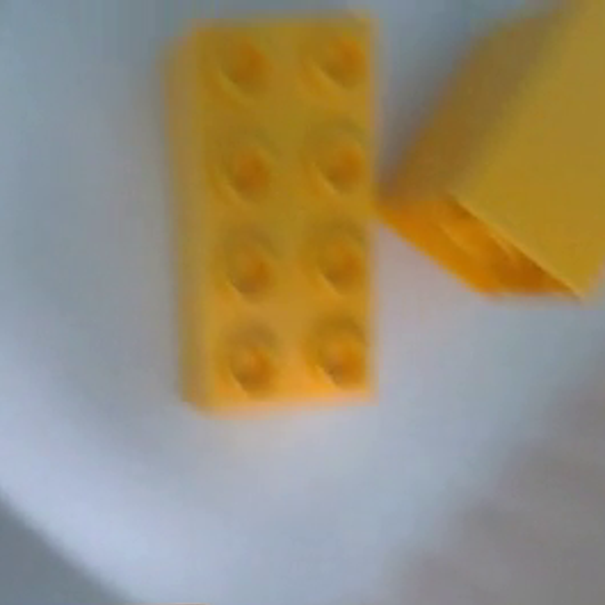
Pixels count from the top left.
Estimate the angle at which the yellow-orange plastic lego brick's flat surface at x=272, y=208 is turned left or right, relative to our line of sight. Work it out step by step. Normal (right, down, forward): x=0.35, y=0.02, z=-0.94
Result: Right by 18 degrees.
